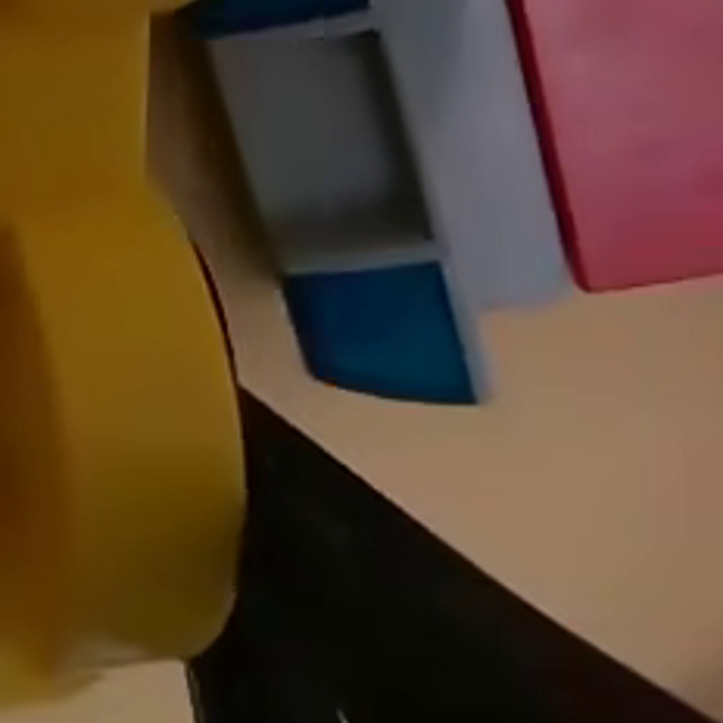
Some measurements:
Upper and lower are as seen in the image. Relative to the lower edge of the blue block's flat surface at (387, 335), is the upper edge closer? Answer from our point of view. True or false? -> True
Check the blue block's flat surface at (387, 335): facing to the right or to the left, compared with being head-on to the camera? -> To the left
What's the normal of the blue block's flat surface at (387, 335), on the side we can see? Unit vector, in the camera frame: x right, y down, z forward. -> [-0.19, 0.70, -0.69]
